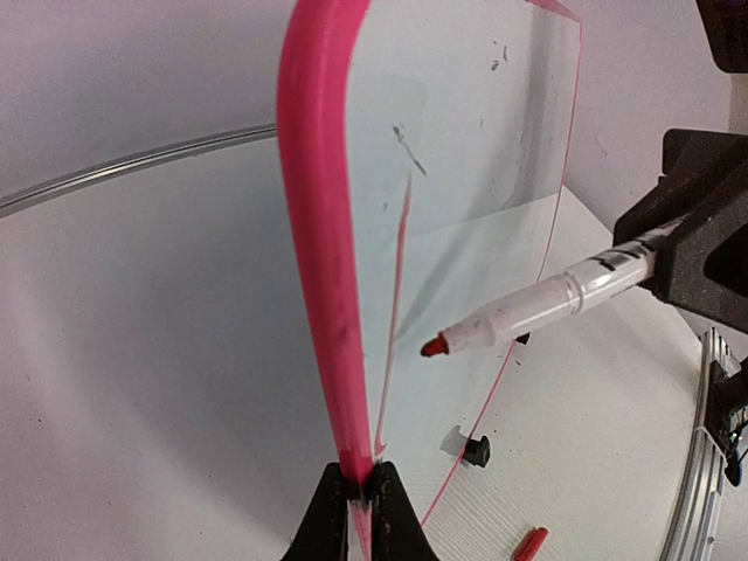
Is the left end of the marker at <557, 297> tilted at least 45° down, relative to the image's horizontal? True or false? False.
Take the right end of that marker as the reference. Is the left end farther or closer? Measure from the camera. Closer.
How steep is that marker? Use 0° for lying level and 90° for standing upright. 27°.
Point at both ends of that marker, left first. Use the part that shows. <422, 355> and <689, 231>
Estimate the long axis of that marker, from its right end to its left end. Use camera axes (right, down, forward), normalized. [-0.94, 0.33, -0.11]
